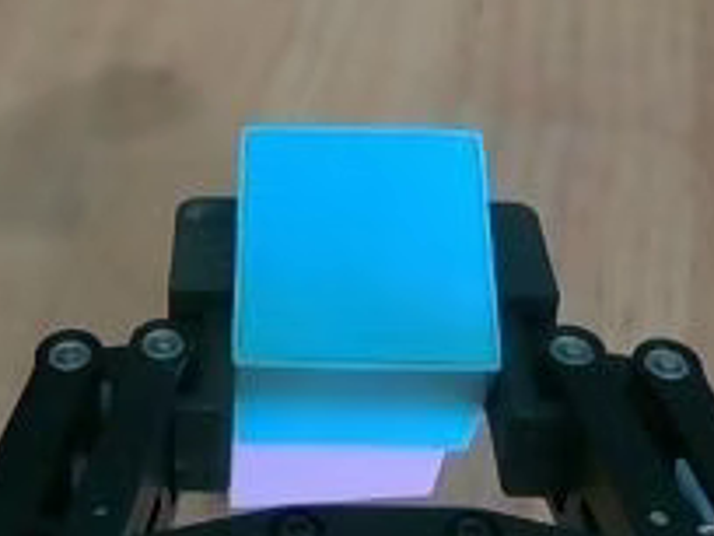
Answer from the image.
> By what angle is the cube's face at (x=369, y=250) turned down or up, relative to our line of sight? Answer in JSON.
{"direction": "up", "degrees": 25}
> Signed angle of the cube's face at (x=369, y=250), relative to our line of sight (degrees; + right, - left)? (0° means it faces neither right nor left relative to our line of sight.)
4
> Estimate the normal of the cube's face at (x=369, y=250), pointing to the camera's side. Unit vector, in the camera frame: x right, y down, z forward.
(0.06, -0.42, -0.91)
